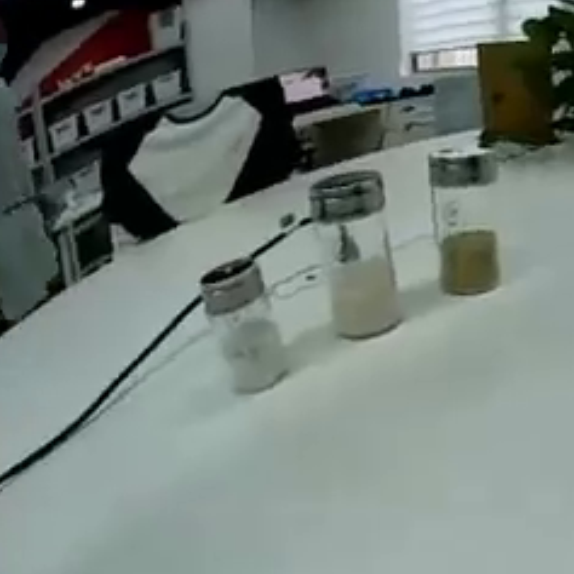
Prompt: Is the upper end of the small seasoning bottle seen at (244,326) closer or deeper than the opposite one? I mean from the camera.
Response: closer

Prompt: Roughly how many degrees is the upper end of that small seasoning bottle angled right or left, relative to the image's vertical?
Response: left by 19°

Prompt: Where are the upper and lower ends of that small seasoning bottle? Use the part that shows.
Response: (224,264) and (266,387)

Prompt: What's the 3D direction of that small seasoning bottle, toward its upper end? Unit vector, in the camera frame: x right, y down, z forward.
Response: [-0.29, -0.91, -0.31]

